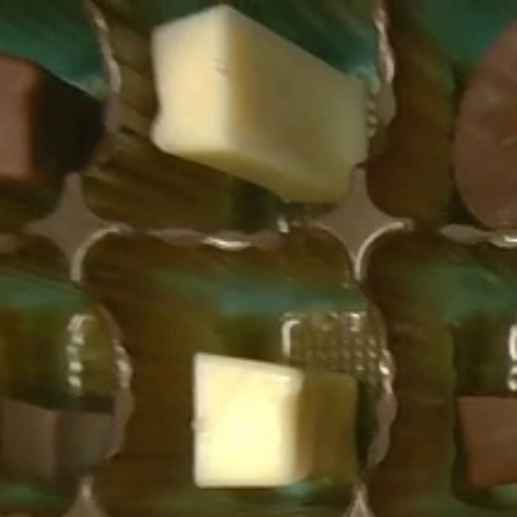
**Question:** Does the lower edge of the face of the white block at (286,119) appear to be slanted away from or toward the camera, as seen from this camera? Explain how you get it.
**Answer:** Normal (right, down, forward): x=0.58, y=-0.14, z=-0.80
Result: Toward the camera.

